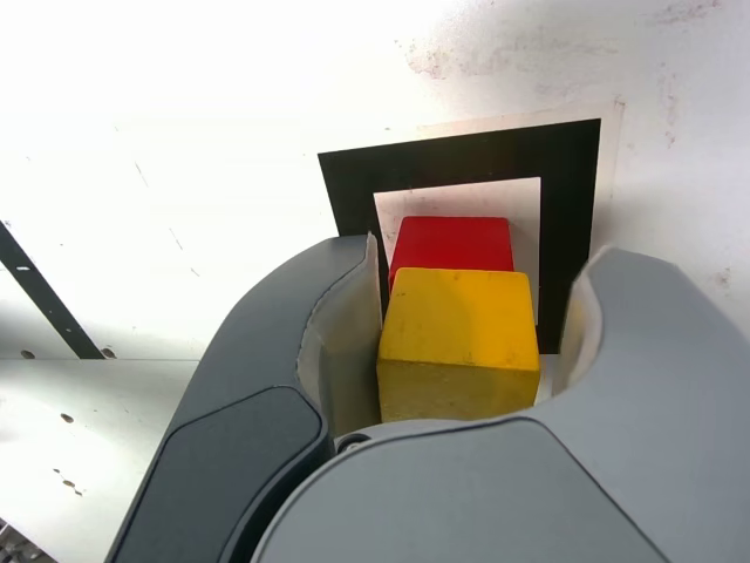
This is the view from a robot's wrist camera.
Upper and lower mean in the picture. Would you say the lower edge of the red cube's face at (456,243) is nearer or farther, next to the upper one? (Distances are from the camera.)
nearer
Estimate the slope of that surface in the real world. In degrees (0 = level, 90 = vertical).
89°
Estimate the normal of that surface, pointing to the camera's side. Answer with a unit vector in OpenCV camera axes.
[-0.10, -0.79, -0.61]
